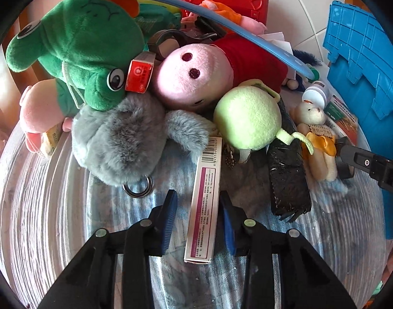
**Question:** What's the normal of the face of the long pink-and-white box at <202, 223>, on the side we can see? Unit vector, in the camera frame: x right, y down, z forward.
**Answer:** [0.03, -0.56, -0.83]

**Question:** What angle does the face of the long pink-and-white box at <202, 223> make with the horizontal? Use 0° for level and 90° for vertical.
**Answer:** 2°

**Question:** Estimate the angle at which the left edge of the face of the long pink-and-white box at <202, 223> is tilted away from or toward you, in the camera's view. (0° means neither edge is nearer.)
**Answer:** toward me by 4°

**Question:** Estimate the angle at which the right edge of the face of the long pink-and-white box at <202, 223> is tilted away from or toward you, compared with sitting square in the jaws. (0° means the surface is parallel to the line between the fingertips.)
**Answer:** away from me by 1°

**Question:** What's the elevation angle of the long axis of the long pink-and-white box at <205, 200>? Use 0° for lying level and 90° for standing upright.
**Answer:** 1°

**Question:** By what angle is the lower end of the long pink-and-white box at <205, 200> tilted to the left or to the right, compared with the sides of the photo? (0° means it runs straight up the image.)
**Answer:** to the left by 6°

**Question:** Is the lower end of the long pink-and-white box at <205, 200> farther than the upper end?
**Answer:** no

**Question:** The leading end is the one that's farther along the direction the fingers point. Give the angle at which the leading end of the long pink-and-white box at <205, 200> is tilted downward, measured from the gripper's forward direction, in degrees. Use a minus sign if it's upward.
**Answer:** -43

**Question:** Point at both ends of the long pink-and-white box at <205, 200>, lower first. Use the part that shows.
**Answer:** <198, 264> and <211, 135>

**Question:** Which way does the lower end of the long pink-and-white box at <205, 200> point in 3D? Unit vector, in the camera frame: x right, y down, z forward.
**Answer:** [-0.12, 0.84, -0.53]

